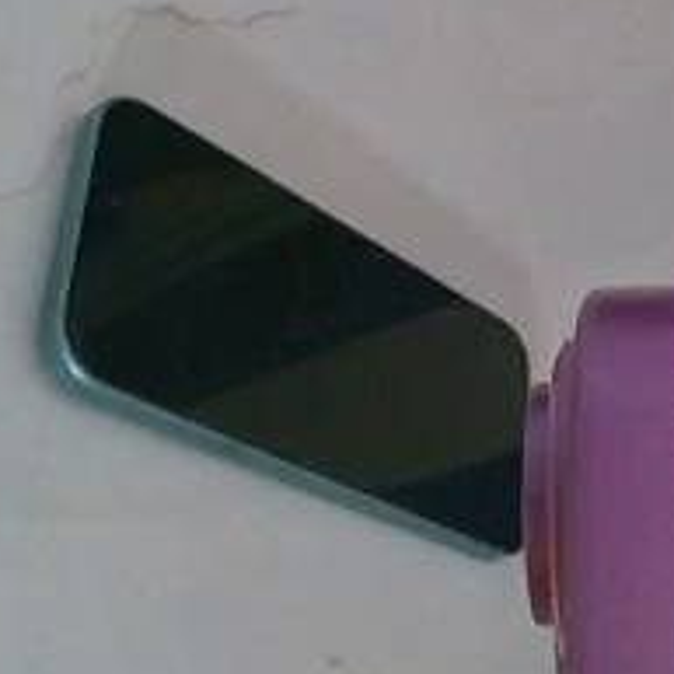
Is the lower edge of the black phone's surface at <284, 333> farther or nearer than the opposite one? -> nearer
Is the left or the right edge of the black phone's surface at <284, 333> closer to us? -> left
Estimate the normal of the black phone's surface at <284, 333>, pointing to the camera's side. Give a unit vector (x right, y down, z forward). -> x=0.69, y=-0.30, z=-0.66
